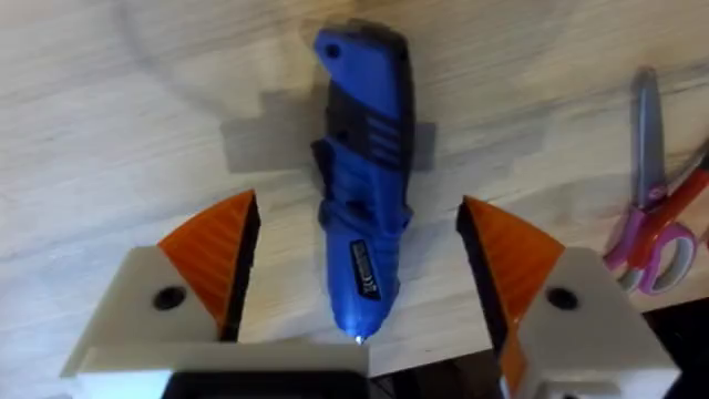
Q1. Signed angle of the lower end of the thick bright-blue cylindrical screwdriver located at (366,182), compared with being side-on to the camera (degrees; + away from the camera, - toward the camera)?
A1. 32

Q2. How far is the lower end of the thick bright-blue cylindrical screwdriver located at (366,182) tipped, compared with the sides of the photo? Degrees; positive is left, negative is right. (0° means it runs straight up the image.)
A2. 1

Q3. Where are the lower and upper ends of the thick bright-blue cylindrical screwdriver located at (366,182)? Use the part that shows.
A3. (362,341) and (370,20)

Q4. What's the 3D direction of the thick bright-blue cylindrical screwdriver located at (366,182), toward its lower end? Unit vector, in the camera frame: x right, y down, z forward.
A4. x=-0.01, y=0.87, z=0.50

